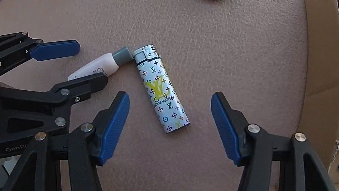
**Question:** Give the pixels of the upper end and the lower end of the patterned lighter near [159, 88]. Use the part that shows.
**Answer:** [143, 46] and [176, 130]

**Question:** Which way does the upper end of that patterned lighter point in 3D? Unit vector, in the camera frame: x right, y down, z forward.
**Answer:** (-0.37, -0.92, 0.13)

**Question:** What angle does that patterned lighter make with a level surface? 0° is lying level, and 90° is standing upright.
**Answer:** 0°

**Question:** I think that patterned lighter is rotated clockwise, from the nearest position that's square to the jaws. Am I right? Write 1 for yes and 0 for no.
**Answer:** 0

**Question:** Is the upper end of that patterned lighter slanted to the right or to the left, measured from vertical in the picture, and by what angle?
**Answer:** to the left by 22°

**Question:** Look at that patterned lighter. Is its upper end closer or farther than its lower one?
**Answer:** farther

